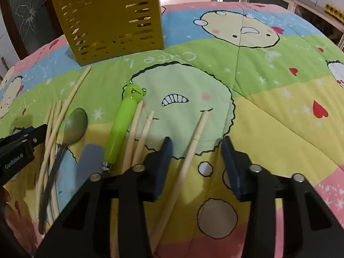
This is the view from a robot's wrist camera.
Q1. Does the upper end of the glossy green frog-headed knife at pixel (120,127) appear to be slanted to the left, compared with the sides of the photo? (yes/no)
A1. No.

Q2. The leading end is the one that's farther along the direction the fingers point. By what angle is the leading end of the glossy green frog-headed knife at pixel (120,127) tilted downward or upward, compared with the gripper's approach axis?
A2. 43 degrees upward.

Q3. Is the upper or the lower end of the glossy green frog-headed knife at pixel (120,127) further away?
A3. The upper end.

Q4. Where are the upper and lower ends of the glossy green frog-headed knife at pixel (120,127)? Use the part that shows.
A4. (137,83) and (107,172)

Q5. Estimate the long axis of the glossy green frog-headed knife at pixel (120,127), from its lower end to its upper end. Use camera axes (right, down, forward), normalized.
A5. (0.21, -0.92, 0.34)

